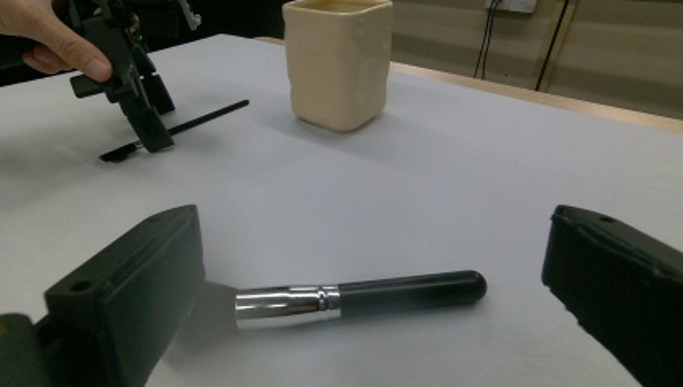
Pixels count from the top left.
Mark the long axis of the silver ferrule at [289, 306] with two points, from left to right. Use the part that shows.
[235, 311] and [339, 300]

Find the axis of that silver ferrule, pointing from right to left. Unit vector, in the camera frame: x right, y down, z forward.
(-0.99, 0.07, -0.12)

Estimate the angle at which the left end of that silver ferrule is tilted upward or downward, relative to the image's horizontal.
downward by 6°

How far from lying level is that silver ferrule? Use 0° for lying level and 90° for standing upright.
1°

